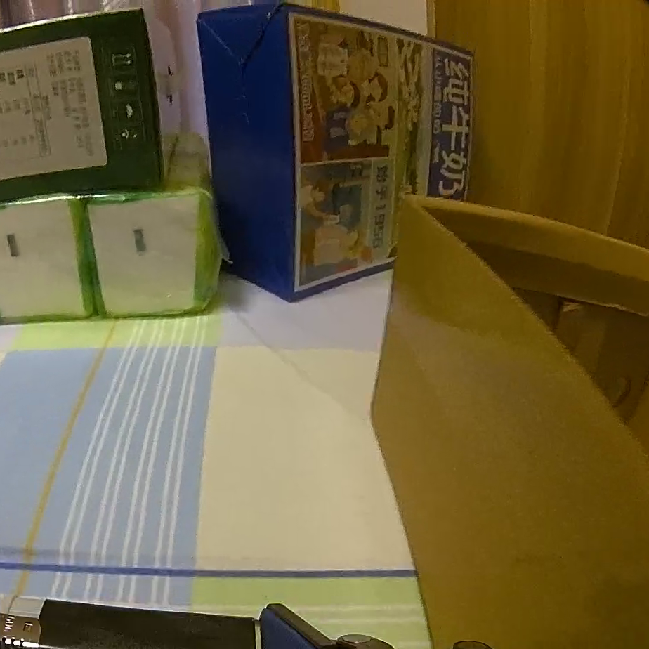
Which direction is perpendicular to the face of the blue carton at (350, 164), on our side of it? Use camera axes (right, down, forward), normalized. [0.73, 0.38, -0.58]
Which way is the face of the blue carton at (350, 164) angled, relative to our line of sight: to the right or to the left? Right.
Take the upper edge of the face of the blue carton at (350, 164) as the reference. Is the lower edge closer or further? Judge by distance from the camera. Further.
